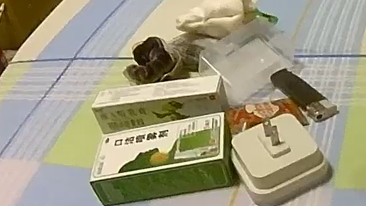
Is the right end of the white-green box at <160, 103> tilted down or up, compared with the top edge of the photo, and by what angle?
10° up.
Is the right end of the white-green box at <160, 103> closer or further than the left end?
Closer.
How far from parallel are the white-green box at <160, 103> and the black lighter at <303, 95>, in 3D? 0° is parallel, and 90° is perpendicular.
57°.
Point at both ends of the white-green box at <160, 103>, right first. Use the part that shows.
<227, 92> and <93, 115>
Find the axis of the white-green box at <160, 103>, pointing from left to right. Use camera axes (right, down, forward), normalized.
x=0.93, y=-0.15, z=-0.32
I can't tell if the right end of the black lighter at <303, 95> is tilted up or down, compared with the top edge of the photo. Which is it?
Down.
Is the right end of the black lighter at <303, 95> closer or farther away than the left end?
Closer.
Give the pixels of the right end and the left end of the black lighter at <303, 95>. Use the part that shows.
<332, 119> and <275, 71>
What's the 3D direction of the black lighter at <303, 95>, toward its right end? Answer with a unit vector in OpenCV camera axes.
x=0.39, y=0.48, z=-0.79
